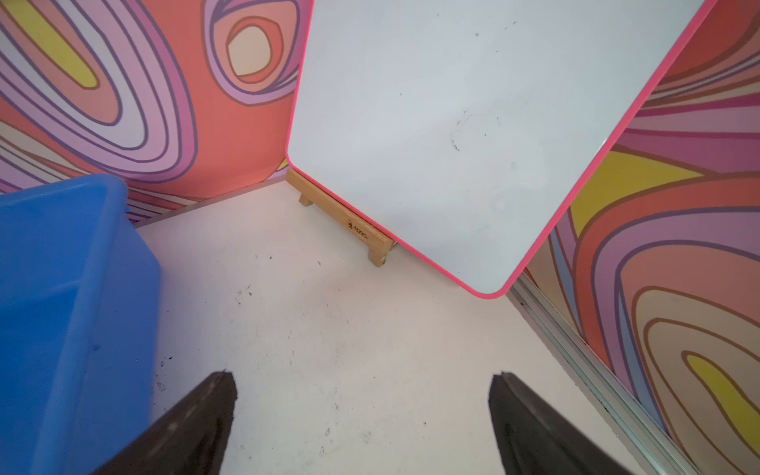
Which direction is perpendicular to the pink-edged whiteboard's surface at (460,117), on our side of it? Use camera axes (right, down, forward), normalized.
[-0.53, 0.22, -0.82]

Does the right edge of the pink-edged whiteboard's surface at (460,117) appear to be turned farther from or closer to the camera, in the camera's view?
closer

